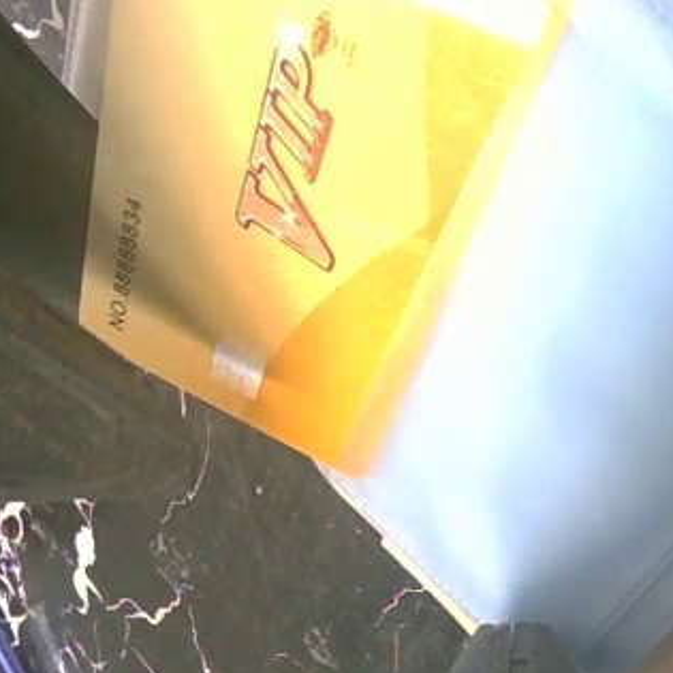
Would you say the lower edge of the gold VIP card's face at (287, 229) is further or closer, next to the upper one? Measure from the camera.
Further

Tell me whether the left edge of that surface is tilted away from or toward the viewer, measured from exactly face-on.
Away

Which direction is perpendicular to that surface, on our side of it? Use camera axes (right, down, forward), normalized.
[-0.39, 0.44, -0.81]

